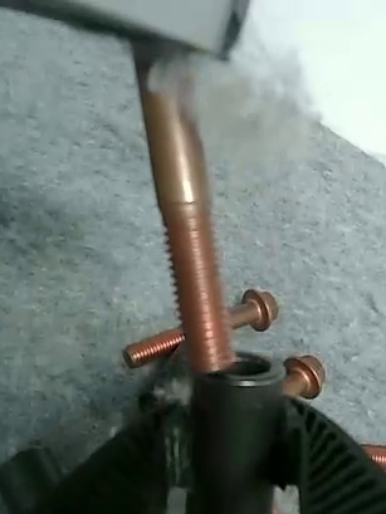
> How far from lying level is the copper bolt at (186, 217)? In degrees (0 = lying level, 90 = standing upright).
50 degrees
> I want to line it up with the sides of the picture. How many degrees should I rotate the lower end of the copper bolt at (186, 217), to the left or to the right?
turn it left by 10 degrees
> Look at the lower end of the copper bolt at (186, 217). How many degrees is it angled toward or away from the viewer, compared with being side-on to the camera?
away by 4 degrees
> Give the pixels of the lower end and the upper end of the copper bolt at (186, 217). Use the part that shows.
(213, 371) and (157, 45)
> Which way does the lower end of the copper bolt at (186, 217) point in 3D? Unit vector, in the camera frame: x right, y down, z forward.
(0.16, 0.98, 0.13)
